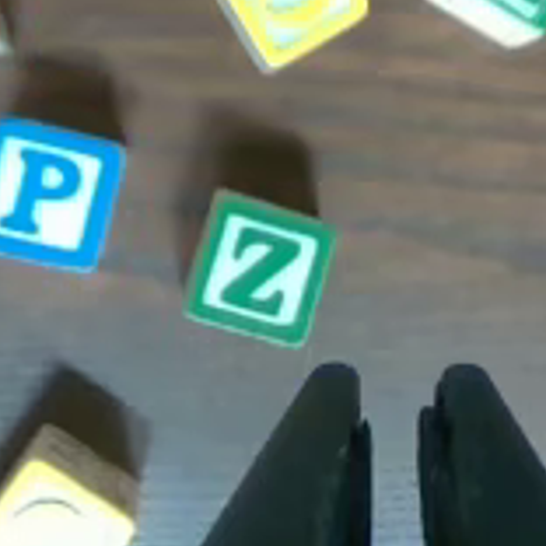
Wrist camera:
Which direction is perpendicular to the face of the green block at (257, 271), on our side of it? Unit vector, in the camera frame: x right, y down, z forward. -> [0.08, 0.12, -0.99]
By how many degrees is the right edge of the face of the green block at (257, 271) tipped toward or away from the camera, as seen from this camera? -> Away by 4°
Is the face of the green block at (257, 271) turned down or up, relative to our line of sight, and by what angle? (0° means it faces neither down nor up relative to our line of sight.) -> Down by 7°
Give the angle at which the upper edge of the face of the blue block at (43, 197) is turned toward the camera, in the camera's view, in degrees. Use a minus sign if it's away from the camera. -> 3
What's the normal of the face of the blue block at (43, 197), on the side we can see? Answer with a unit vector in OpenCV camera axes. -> [0.09, 0.13, -0.99]
